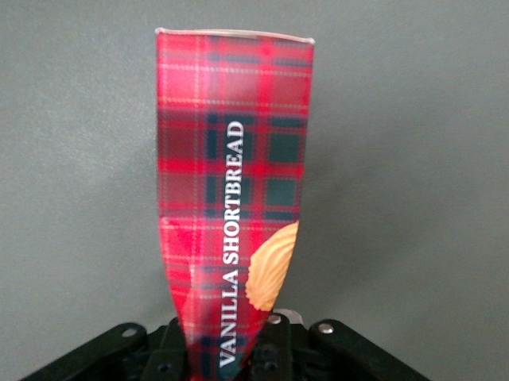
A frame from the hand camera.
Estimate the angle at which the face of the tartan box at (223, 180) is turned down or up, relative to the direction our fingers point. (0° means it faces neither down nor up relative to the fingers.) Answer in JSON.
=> {"direction": "down", "degrees": 3}
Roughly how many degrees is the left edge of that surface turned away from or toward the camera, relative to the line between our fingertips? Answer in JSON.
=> {"direction": "toward", "degrees": 4}
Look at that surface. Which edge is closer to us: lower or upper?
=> upper
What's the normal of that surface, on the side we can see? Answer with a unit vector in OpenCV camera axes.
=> (0.07, 0.20, -0.98)
